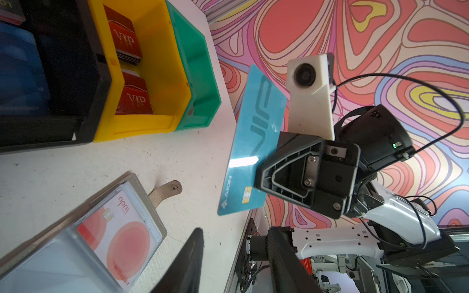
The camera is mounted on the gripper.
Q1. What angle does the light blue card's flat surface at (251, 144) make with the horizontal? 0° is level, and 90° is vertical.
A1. 32°

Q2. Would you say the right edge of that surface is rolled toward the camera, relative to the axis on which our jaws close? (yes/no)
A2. no

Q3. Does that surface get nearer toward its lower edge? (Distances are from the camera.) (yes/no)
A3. no

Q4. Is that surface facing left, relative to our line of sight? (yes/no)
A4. no

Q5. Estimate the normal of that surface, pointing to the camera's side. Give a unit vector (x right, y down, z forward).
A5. [0.71, 0.16, -0.69]

